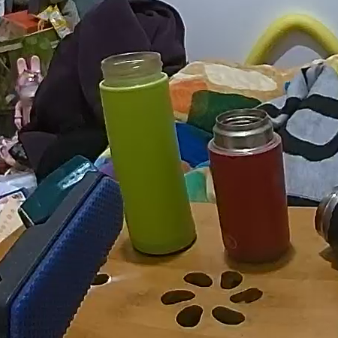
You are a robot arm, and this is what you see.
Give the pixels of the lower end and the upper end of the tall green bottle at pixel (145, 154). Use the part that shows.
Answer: (168, 254) and (129, 53)
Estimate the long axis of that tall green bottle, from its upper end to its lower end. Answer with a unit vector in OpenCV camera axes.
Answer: (0.16, 0.92, 0.36)
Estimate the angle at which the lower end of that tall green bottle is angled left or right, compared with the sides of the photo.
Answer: right by 11°
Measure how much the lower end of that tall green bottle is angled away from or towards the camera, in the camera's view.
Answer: away by 20°
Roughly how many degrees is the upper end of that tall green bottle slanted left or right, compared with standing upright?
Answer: left by 2°
